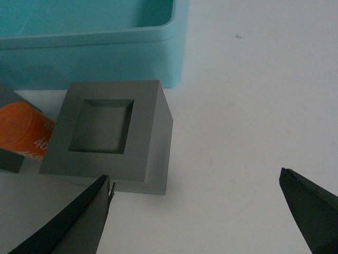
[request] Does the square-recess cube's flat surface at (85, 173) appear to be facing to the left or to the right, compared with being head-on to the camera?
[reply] left
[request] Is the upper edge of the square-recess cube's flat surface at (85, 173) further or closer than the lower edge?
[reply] further
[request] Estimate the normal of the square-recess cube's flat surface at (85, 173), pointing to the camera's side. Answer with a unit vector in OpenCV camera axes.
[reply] [-0.15, -0.43, -0.89]
